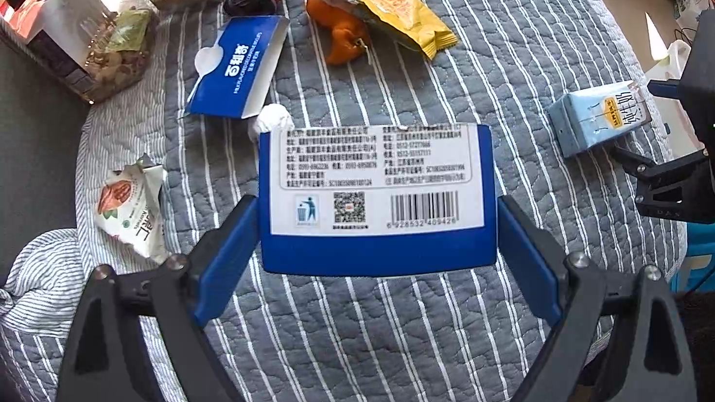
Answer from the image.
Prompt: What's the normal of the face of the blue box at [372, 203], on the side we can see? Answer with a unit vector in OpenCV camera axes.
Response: [-0.07, 0.03, -1.00]

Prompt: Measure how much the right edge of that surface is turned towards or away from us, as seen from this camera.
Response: Towards by 1°

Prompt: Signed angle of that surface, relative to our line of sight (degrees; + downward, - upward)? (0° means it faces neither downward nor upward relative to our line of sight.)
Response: 2

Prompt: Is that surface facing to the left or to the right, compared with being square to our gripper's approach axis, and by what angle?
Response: Left by 2°

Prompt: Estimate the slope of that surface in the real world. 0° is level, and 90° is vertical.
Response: 7°

